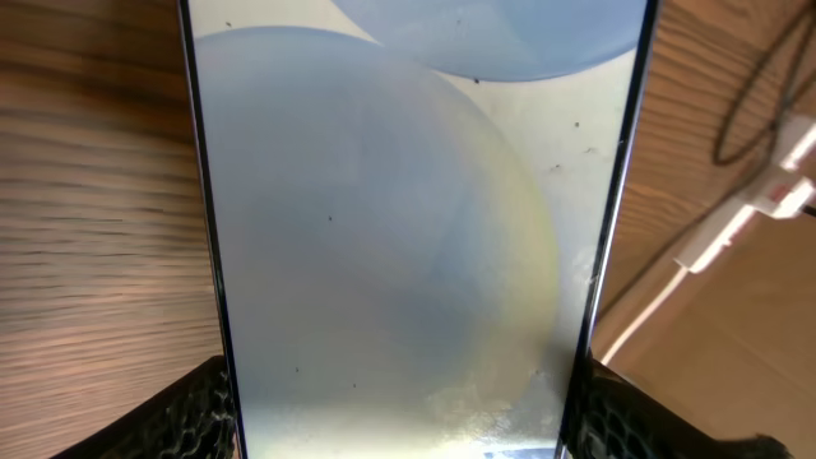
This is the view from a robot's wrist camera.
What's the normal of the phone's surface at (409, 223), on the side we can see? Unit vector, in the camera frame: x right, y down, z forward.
(0.02, 0.34, -0.94)
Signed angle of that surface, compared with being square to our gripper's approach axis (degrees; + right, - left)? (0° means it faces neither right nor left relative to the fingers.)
2
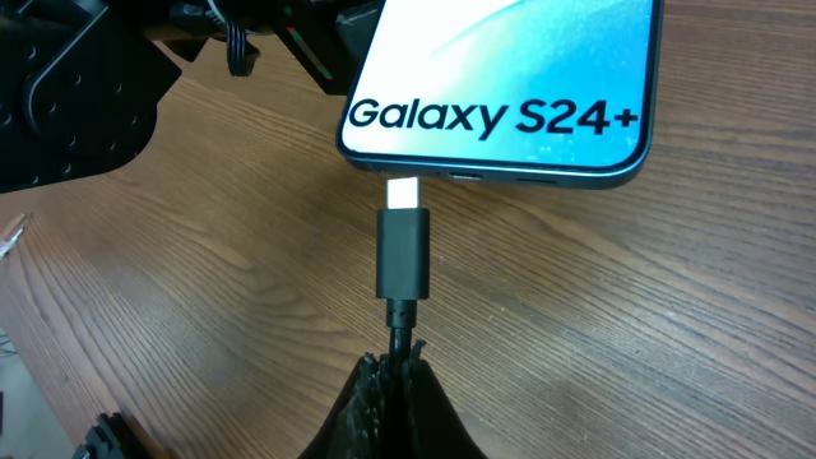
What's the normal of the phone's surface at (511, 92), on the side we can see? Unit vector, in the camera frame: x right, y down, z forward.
(-0.29, -0.34, -0.89)
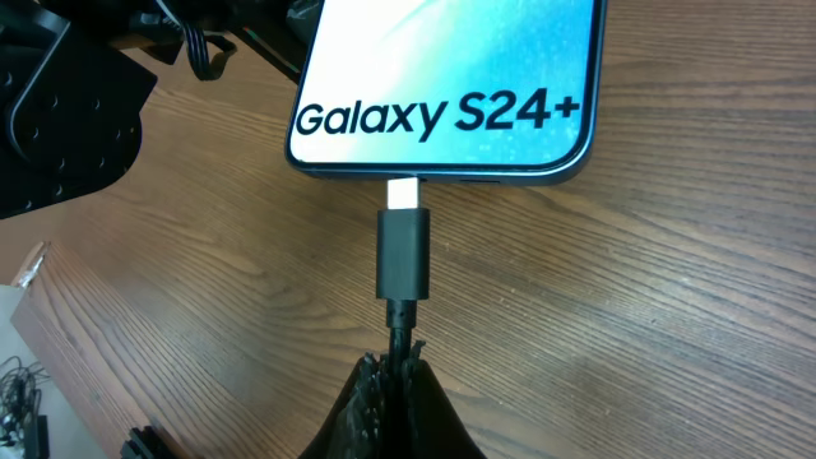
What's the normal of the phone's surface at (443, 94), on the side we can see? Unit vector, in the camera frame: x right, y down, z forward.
(-0.37, -0.24, -0.90)
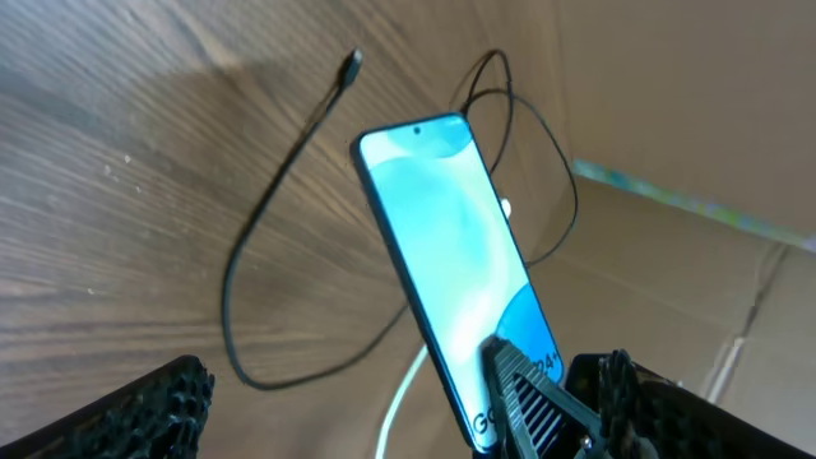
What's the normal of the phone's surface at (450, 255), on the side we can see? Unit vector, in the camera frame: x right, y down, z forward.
(0.52, -0.19, -0.83)
